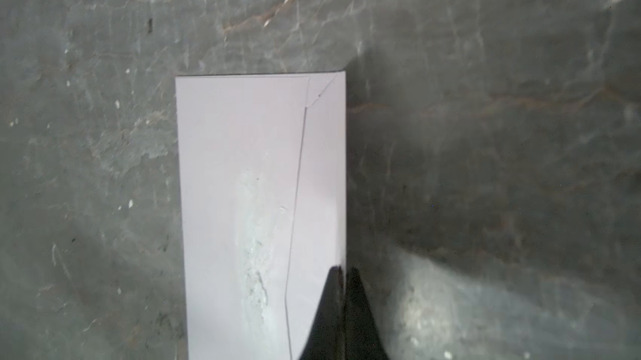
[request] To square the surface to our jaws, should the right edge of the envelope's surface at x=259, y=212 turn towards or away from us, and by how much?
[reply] turn it away from us by 24 degrees
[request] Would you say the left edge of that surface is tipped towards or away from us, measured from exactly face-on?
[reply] away
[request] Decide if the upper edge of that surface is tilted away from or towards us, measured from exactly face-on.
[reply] towards
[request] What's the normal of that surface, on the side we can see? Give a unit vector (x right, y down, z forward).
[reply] (-0.49, 0.25, -0.84)
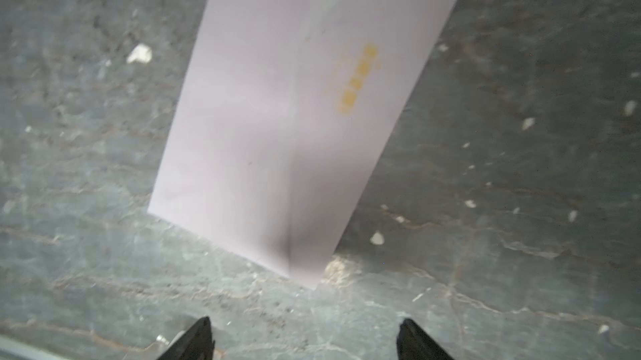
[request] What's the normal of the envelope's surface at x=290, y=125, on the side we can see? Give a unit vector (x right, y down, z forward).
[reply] (0.03, 0.14, -0.99)
